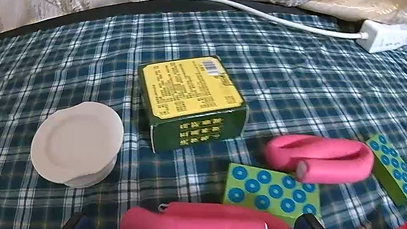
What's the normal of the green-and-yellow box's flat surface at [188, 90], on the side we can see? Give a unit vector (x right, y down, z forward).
x=0.06, y=-0.69, z=-0.72
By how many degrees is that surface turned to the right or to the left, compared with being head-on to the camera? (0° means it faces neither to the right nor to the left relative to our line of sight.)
Right by 2°.
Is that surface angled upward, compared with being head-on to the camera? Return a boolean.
True
